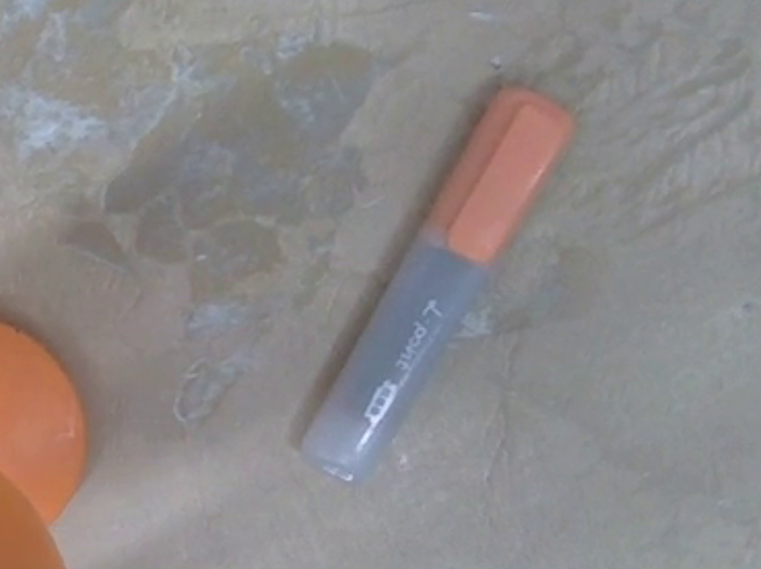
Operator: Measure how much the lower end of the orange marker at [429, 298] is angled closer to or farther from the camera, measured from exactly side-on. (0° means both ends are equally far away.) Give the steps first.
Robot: Ends: lower [327, 472]; upper [546, 98]
Axis, upper to lower (right, down, forward): (-0.47, 0.88, 0.04)
Result: 2 degrees farther
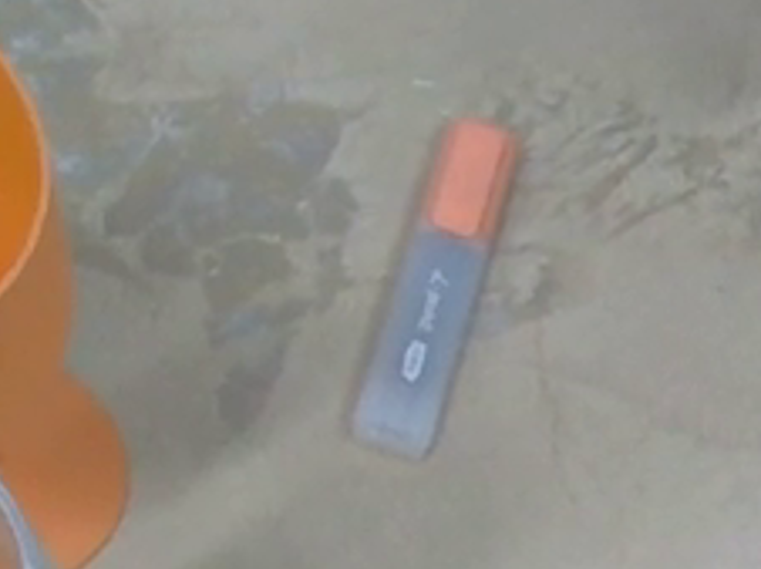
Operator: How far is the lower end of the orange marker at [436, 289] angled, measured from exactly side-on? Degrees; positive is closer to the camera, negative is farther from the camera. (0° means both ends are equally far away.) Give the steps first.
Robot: Ends: lower [389, 450]; upper [486, 121]
Axis, upper to lower (right, down, forward): (-0.30, 0.87, -0.39)
Result: 24
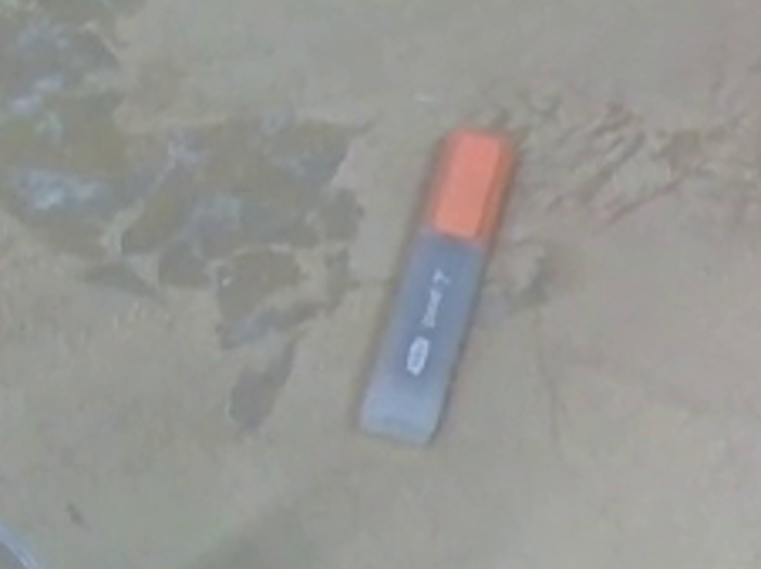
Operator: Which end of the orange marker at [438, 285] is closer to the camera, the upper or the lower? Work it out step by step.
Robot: Ends: upper [483, 130]; lower [394, 439]
Axis, lower to upper (right, down, forward): (0.27, -0.90, 0.34)
Result: lower
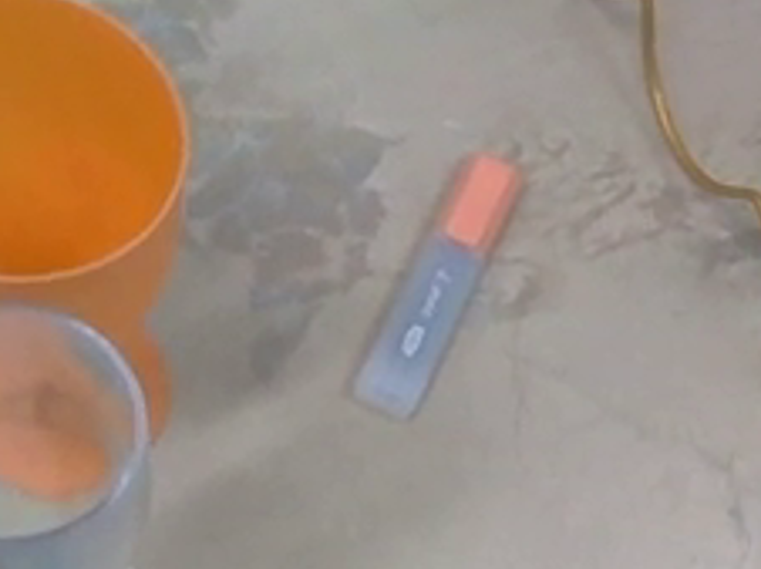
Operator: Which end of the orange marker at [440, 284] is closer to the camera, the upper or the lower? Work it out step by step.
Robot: Ends: upper [500, 158]; lower [381, 409]
Axis, lower to upper (right, down, forward): (0.41, -0.82, 0.39)
Result: lower
